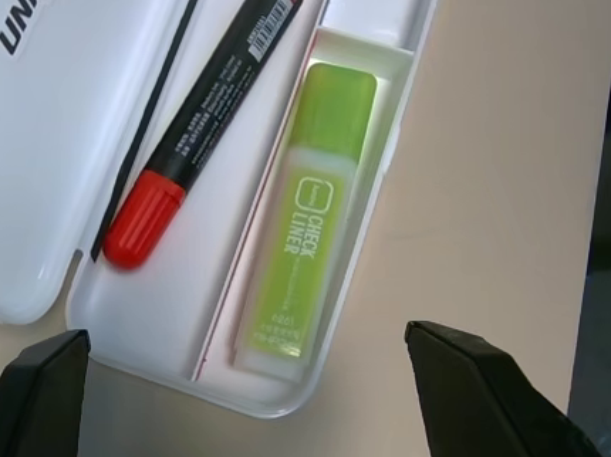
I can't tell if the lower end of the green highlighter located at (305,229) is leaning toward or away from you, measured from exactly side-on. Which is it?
Toward.

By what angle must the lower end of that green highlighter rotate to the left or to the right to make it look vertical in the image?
Turn it right by 14 degrees.

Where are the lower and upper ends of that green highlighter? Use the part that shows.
(268,375) and (346,67)

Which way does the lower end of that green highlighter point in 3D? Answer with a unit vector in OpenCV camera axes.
[-0.22, 0.91, -0.36]

